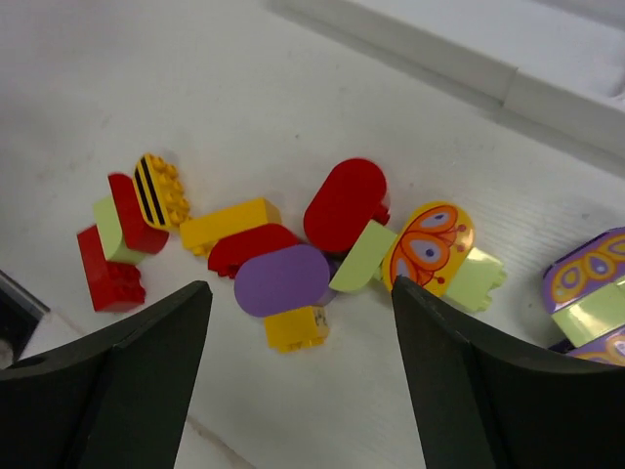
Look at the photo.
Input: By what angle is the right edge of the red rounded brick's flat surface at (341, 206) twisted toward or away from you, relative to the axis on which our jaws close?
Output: 15° toward
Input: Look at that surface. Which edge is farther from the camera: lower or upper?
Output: Upper
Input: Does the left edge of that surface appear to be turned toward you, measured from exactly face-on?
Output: No
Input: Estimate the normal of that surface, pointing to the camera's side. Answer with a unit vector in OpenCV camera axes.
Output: [-0.27, -0.21, -0.94]
